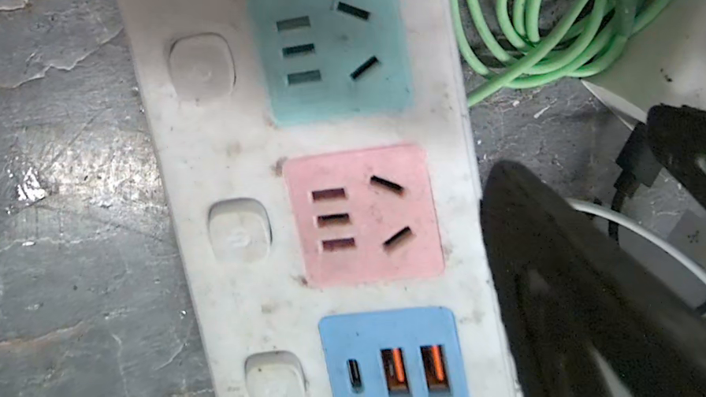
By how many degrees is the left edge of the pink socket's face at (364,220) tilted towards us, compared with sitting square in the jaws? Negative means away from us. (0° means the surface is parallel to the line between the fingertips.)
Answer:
-7
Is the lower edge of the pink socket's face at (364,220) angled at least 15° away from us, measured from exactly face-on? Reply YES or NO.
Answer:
YES
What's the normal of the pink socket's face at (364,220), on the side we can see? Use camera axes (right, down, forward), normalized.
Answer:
[0.08, 0.59, -0.81]
